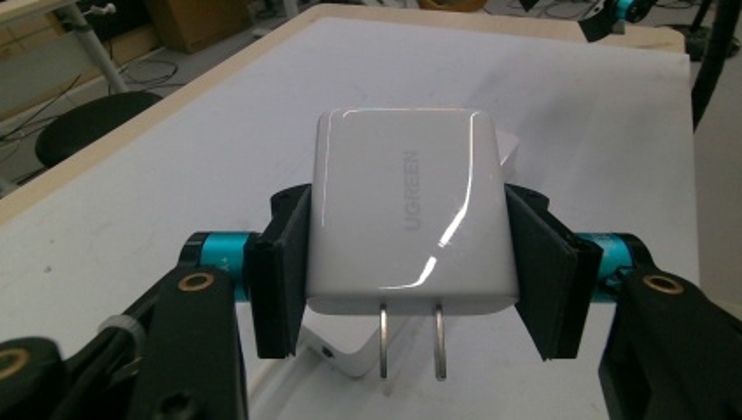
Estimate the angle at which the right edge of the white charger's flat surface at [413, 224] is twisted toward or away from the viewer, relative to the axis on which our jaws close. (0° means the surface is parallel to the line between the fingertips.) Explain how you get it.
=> Normal (right, down, forward): x=-0.02, y=-0.41, z=-0.91
Line between the fingertips: x=1.00, y=0.01, z=0.00
Result: 1 deg toward.
